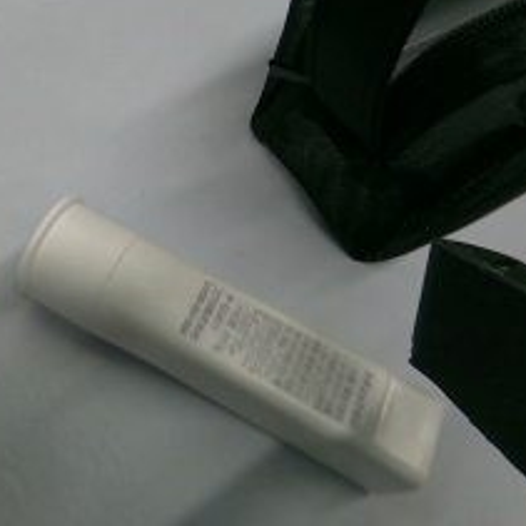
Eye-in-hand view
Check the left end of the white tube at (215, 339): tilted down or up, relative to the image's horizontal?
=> up
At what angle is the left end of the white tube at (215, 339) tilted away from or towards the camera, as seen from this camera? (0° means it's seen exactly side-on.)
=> 4 degrees towards the camera
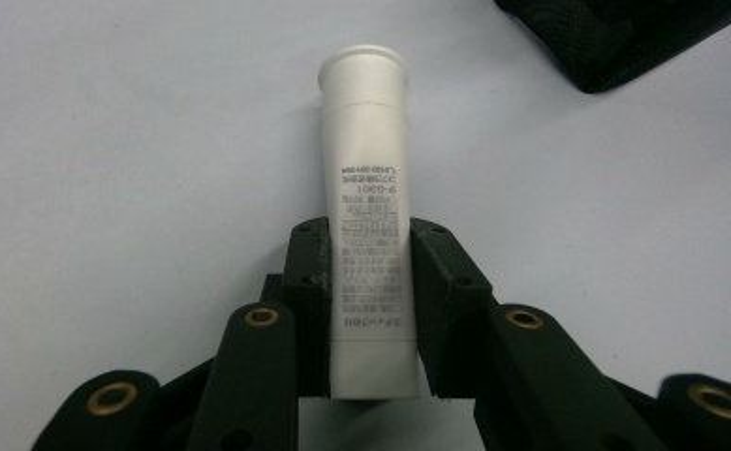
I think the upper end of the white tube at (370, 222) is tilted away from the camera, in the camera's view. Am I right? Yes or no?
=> yes
